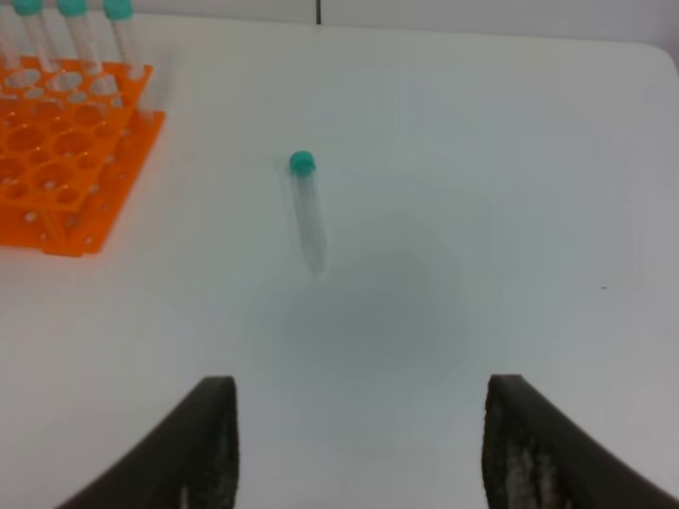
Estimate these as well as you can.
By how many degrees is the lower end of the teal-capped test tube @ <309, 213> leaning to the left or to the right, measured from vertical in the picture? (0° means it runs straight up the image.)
right by 8°

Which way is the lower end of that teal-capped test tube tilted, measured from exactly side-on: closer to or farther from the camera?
closer

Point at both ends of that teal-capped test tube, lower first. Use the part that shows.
<318, 273> and <300, 151>

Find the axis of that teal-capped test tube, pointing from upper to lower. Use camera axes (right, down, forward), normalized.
[0.14, 0.76, -0.63]

